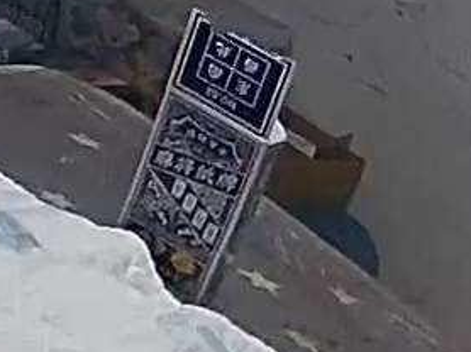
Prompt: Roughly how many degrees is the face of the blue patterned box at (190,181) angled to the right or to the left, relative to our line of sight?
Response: left by 18 degrees

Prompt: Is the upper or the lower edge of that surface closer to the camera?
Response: upper

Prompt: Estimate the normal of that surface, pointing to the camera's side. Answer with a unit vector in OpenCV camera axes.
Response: (-0.26, 0.14, -0.96)

